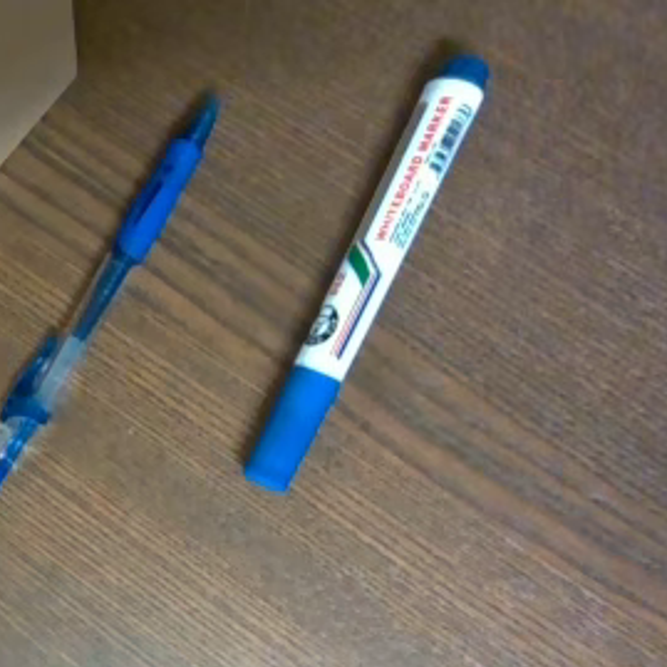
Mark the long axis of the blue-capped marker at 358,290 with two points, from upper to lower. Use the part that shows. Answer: 474,56 and 262,485
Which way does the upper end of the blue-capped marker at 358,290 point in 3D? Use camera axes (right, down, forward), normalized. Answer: x=0.38, y=-0.90, z=0.20
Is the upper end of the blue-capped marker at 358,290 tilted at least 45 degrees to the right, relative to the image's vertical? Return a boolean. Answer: false
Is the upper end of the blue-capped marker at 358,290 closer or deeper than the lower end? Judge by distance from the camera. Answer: deeper
